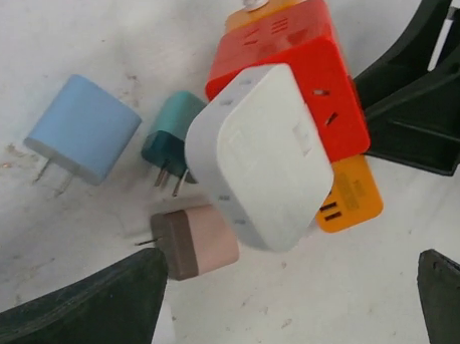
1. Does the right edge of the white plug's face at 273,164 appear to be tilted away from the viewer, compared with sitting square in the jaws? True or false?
True
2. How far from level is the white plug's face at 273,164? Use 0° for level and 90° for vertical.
14 degrees
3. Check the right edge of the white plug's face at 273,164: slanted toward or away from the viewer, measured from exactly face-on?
Away from the viewer
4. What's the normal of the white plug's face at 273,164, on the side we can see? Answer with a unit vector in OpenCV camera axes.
[0.67, 0.02, -0.75]
